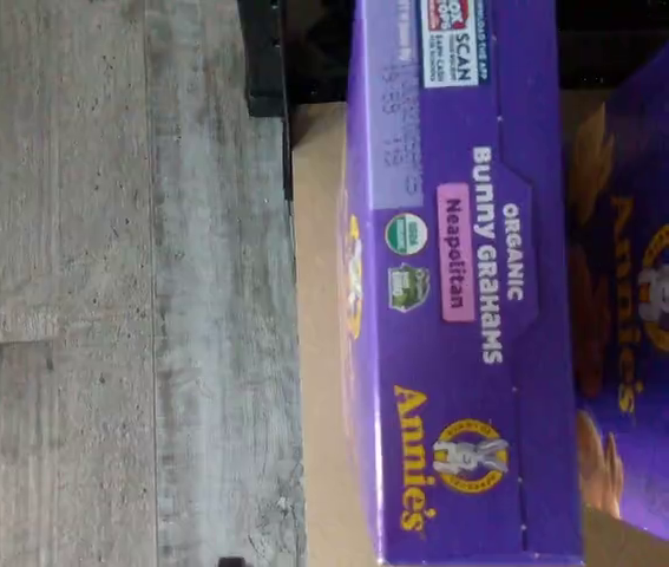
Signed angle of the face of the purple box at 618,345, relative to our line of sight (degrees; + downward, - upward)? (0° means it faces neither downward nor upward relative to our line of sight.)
3
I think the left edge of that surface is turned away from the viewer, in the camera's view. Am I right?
yes
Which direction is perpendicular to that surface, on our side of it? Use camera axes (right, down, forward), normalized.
(-1.00, 0.00, -0.05)
